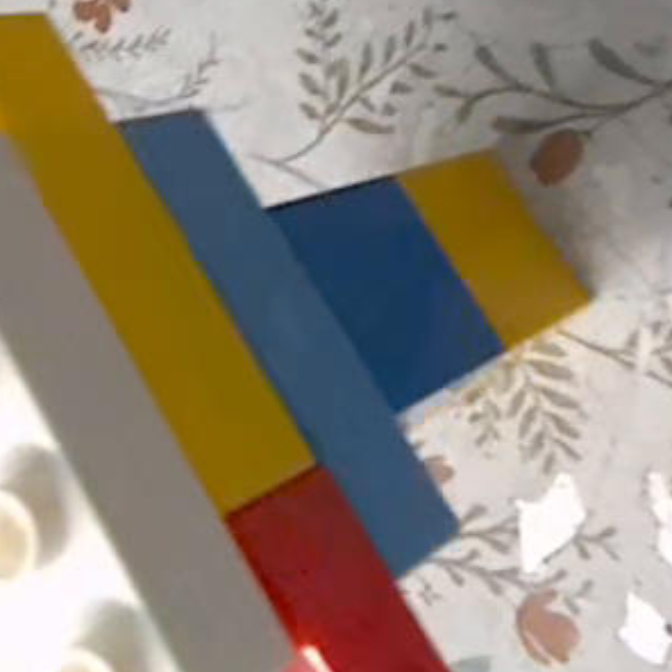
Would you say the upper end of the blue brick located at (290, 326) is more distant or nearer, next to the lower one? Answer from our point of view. nearer
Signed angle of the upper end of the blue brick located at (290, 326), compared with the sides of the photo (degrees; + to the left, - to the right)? 32
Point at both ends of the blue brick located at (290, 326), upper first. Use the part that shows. (152, 104) and (430, 553)
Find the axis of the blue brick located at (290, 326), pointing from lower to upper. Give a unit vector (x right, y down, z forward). [-0.55, -0.82, -0.18]
